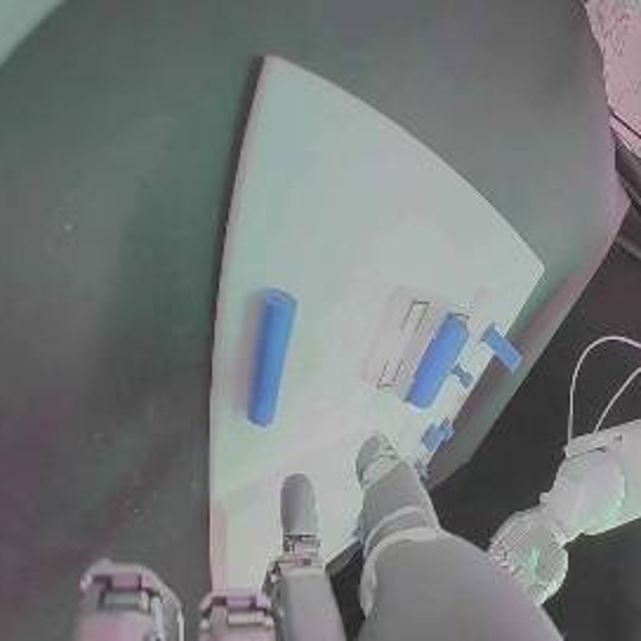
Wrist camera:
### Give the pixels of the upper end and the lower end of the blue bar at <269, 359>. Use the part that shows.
<282, 291> and <260, 425>

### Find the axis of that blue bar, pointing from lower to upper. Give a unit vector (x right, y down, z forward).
x=0.27, y=-0.88, z=-0.38

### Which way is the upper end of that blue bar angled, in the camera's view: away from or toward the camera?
Toward

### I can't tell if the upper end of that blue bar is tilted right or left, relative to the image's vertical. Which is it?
Right

